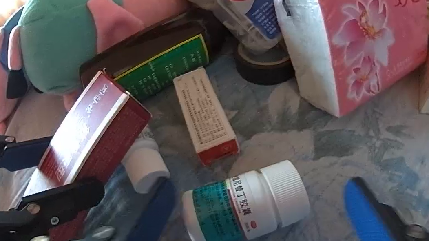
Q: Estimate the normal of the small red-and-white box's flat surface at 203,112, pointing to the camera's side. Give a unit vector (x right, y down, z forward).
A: (-0.22, -0.57, -0.79)
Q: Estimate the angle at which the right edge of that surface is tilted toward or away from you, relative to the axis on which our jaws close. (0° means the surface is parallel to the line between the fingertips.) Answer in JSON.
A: {"direction": "toward", "degrees": 5}
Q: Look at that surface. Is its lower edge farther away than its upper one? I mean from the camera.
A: No.
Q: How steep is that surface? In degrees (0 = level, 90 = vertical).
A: 1°.
